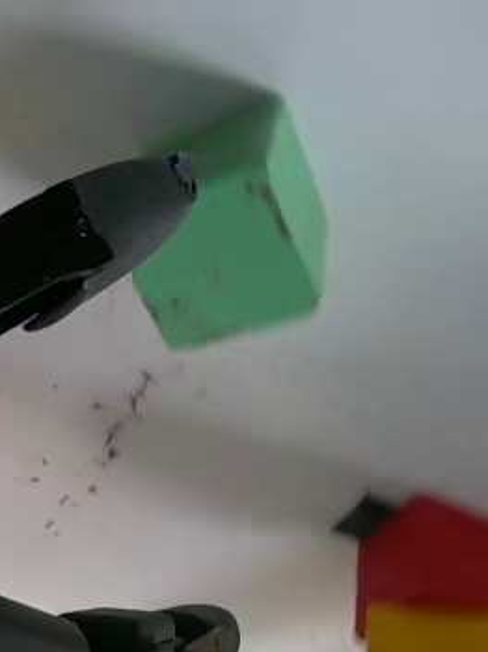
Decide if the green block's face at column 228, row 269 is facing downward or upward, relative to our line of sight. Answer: downward
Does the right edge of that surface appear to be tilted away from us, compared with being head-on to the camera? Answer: nope
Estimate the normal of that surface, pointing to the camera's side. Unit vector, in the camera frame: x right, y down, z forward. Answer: x=-0.13, y=0.54, z=-0.83
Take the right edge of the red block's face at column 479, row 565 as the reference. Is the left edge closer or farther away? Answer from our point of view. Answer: closer
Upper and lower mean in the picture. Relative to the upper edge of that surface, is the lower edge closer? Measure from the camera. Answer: yep
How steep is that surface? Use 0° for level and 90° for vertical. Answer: 89 degrees
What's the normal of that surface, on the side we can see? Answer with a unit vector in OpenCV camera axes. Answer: x=0.37, y=-0.76, z=-0.53
